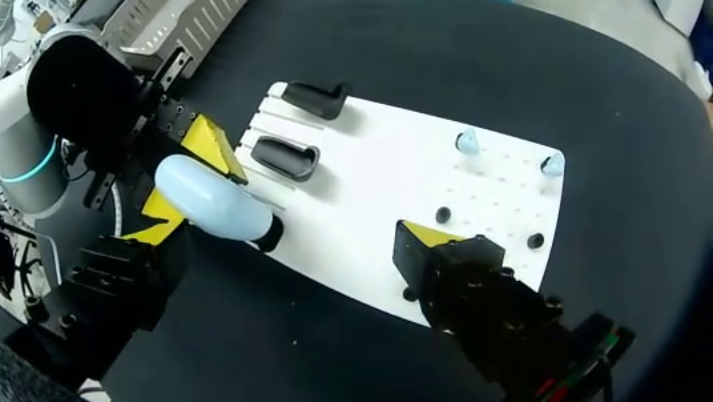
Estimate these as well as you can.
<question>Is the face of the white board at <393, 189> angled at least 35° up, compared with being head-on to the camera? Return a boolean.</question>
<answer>false</answer>
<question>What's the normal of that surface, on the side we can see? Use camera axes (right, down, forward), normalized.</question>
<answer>[-0.18, -0.22, -0.96]</answer>
